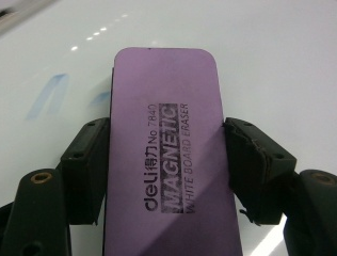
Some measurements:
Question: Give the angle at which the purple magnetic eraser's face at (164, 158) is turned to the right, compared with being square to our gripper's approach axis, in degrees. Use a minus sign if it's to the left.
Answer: 2

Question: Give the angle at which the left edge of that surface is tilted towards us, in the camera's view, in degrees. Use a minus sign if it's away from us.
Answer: 6

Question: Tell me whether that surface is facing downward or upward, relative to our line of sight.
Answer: Up.

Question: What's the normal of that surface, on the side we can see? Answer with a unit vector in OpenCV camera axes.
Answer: [0.12, -0.39, -0.91]

